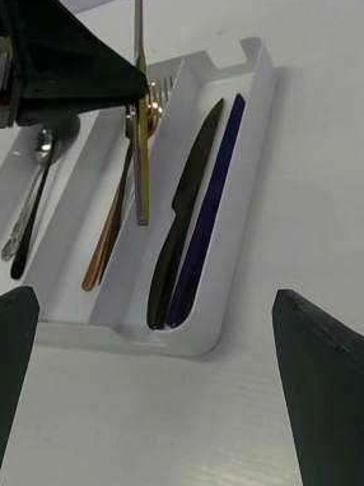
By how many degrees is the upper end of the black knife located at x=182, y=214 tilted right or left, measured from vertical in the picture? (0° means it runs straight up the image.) right by 16°
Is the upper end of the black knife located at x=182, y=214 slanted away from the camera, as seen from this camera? yep
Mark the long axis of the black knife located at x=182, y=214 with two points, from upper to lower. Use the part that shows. x=215, y=97 and x=149, y=328
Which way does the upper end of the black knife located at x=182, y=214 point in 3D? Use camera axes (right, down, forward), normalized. x=0.23, y=-0.84, z=0.48
